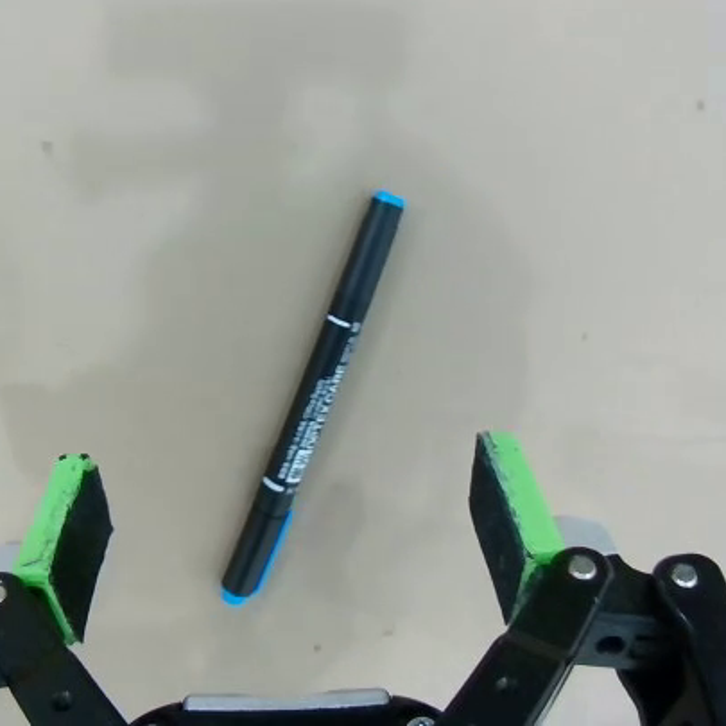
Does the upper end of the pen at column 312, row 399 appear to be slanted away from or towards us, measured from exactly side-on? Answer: Towards
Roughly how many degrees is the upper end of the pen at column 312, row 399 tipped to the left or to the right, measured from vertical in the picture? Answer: 21 degrees right
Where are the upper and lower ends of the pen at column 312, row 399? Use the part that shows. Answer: column 388, row 192 and column 232, row 605
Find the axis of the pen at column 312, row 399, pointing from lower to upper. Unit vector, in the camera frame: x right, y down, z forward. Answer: x=0.35, y=-0.90, z=-0.25
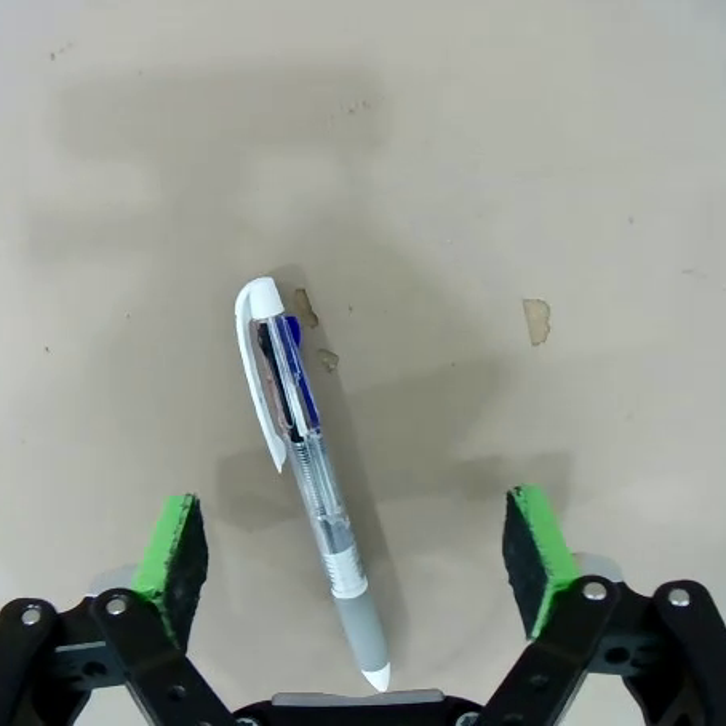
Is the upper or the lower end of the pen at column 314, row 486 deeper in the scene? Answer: Lower
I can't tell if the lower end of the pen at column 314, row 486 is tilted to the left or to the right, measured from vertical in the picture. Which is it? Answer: Right
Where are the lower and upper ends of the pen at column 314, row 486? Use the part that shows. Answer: column 386, row 690 and column 249, row 281
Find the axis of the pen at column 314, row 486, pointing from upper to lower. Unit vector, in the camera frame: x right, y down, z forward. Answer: x=0.25, y=0.92, z=0.30
